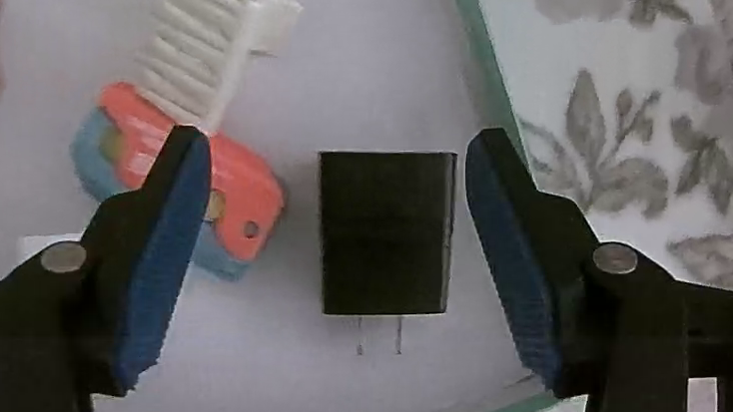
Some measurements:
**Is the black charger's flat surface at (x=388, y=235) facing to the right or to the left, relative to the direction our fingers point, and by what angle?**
2 degrees to the left.

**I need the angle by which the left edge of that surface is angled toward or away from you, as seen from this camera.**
4 degrees toward me.

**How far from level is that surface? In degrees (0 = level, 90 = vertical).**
8 degrees.

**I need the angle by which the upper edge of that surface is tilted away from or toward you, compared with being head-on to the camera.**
7 degrees toward me.

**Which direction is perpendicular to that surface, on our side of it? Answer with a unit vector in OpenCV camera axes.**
x=0.03, y=0.08, z=-1.00

